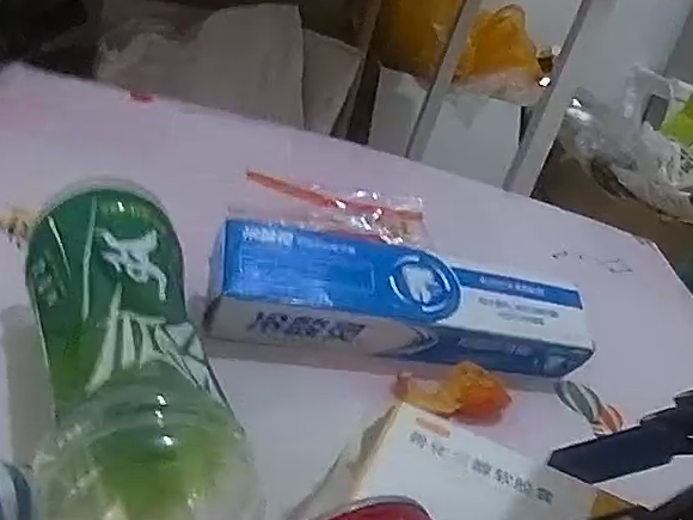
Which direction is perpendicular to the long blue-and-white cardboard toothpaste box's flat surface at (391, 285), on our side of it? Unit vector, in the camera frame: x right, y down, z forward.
x=0.32, y=-0.57, z=-0.75
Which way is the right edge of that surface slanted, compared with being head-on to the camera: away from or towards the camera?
Away.
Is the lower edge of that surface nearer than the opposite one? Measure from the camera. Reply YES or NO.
YES
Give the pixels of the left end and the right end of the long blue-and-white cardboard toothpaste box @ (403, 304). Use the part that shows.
(210, 272) and (595, 341)
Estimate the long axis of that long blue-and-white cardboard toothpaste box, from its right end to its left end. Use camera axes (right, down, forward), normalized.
x=-0.95, y=-0.18, z=-0.27
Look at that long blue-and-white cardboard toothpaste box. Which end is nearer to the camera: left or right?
Left.
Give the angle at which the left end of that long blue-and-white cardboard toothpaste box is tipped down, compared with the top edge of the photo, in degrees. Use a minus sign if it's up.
-10
